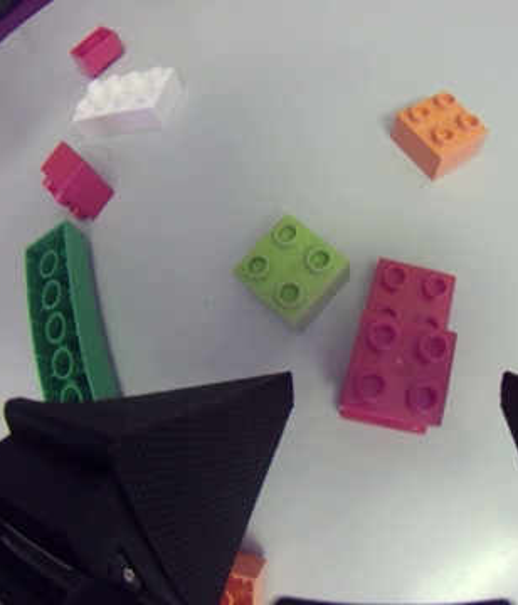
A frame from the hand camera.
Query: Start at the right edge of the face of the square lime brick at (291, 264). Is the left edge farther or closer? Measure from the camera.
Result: Farther.
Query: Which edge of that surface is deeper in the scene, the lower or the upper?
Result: Upper.
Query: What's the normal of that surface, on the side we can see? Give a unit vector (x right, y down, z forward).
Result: [-0.27, -0.24, -0.93]
